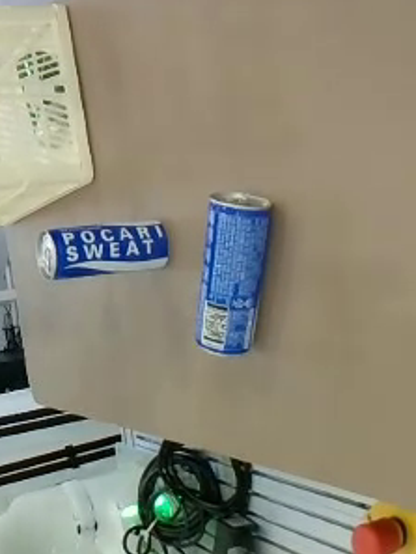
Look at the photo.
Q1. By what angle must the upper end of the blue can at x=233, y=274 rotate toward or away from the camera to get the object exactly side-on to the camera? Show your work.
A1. Ends: upper x=244, y=192; lower x=221, y=354
Axis, lower to upper (right, down, forward): [0.13, -0.94, -0.31]
Result: Turn it 18° away from the camera.

